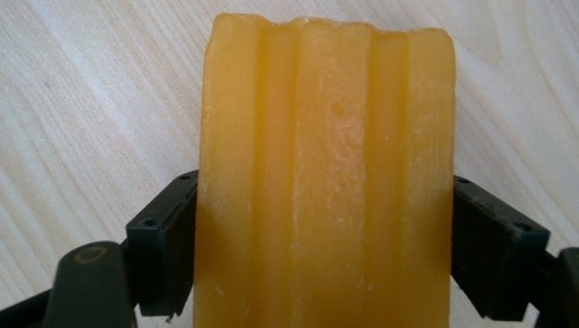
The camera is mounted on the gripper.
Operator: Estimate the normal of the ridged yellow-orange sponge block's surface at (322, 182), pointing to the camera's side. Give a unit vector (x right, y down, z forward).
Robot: x=0.03, y=-0.02, z=-1.00
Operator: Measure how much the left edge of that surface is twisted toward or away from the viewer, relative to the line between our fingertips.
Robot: toward the viewer by 1°
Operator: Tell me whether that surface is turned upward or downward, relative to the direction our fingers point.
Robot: upward
